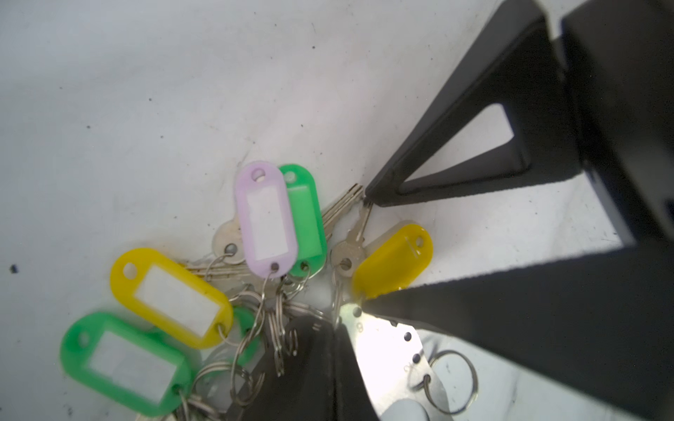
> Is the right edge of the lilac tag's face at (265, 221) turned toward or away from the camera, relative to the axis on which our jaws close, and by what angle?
3° away
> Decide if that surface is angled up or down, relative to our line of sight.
up
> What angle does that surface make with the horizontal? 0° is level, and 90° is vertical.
7°
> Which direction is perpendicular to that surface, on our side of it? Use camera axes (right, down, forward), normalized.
[0.08, -0.19, -0.98]
